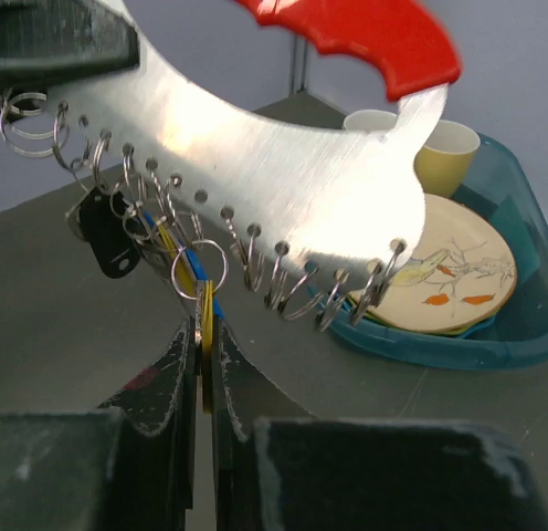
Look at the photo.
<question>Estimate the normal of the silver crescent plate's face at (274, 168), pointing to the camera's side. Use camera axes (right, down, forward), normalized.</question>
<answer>(-0.14, 0.12, -0.98)</answer>
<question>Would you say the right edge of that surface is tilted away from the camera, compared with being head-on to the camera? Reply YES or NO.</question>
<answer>NO</answer>
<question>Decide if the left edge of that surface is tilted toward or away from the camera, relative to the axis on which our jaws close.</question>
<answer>Away.</answer>
